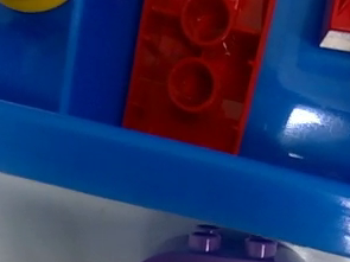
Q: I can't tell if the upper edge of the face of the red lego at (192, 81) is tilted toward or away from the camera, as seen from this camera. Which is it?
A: Away from the camera
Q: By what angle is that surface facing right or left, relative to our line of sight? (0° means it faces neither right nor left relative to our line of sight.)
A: Left by 5 degrees
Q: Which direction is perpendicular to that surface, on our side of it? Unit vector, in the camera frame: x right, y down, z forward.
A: x=-0.13, y=-0.08, z=-0.99
